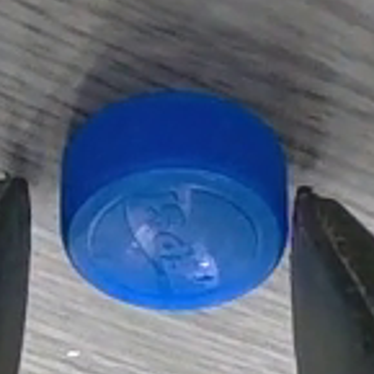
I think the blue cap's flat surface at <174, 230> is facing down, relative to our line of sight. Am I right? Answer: Yes
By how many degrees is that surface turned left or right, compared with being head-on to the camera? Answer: 4 deg right
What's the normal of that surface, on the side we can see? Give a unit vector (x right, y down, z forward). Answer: (0.06, 0.66, -0.74)
